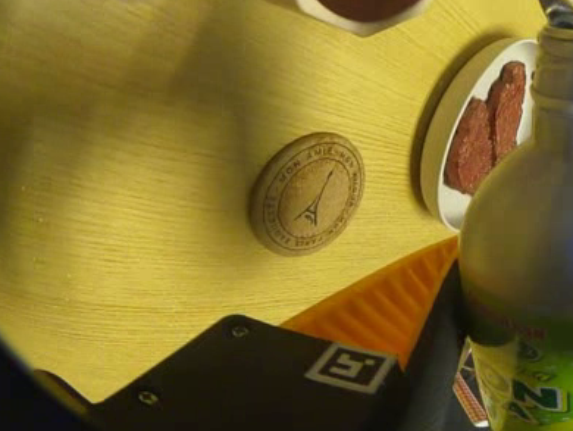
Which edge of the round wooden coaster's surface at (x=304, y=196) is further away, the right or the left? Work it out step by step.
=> Normal (right, down, forward): (0.60, 0.38, -0.71)
Result: the right edge
